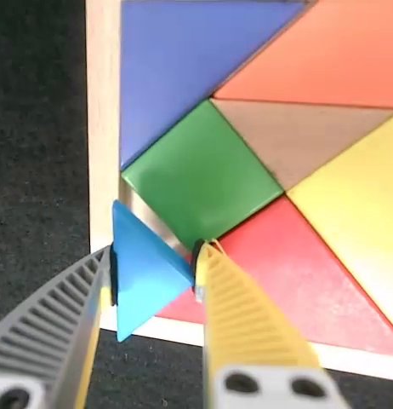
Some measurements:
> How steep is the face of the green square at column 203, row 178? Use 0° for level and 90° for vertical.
1 degree
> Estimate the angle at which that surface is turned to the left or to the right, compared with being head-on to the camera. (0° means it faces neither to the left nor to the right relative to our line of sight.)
Left by 3 degrees
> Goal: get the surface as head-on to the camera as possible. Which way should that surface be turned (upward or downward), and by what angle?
Turn it up by 15 degrees
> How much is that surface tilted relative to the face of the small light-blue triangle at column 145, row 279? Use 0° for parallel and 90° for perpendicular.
4 degrees
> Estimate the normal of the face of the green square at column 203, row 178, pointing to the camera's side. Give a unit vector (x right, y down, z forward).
(-0.08, 0.33, -0.94)
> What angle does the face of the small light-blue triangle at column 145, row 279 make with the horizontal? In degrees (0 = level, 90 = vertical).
4 degrees
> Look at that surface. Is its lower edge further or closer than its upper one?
Further
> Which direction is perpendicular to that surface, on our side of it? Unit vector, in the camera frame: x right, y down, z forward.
(0.00, 0.32, -0.95)
